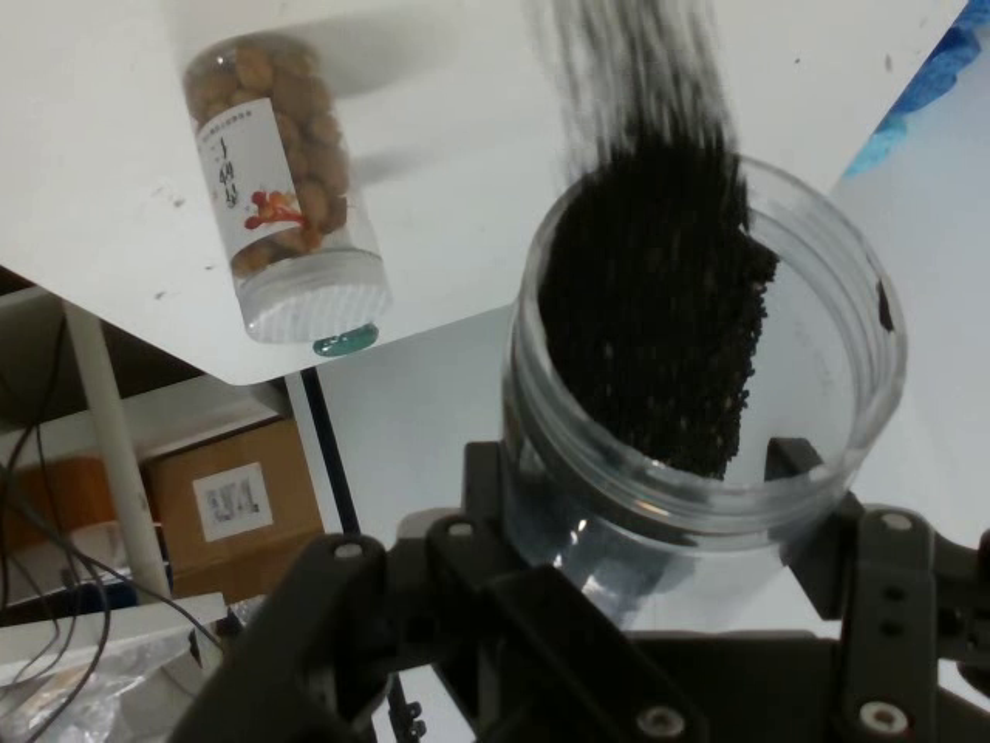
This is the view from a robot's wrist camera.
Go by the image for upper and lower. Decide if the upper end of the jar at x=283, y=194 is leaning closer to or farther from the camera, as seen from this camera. farther from the camera
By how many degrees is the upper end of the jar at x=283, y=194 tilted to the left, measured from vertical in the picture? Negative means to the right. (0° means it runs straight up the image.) 14
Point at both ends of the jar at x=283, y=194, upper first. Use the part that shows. x=243, y=37 and x=320, y=339
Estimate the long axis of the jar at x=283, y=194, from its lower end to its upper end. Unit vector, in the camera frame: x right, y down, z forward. x=-0.27, y=-0.94, z=0.22
